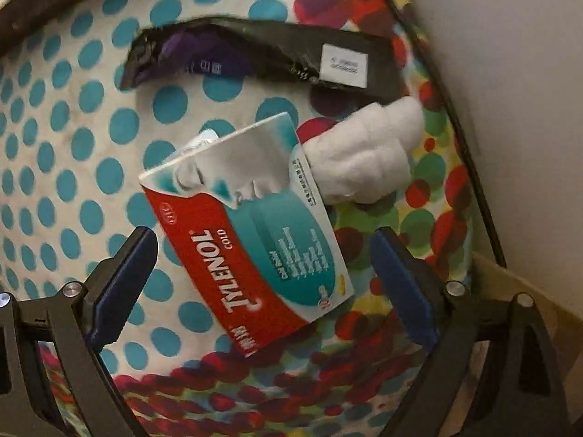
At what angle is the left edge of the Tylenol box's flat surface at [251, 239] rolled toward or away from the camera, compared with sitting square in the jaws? toward by 13°
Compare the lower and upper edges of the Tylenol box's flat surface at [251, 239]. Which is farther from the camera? lower
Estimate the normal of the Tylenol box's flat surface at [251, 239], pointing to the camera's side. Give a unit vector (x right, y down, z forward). [0.32, 0.25, -0.91]
